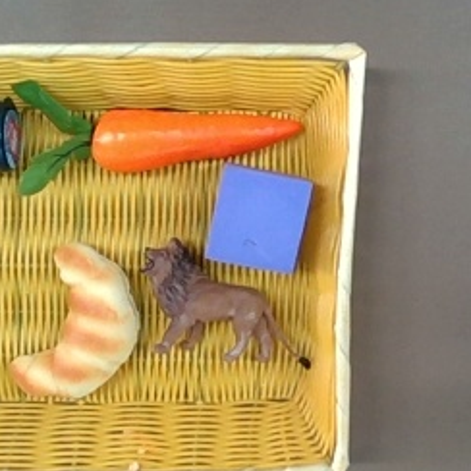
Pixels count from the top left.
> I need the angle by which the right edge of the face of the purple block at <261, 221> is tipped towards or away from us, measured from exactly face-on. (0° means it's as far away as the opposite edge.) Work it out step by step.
Normal (right, down, forward): [-0.06, 0.09, -0.99]
Result: 2° towards.
